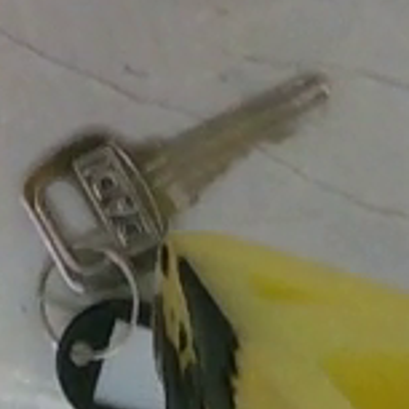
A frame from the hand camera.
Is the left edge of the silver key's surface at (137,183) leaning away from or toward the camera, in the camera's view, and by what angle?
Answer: 0 deg
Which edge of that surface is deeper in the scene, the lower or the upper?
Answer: lower
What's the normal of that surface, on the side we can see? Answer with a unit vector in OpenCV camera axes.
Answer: x=0.06, y=0.27, z=-0.96
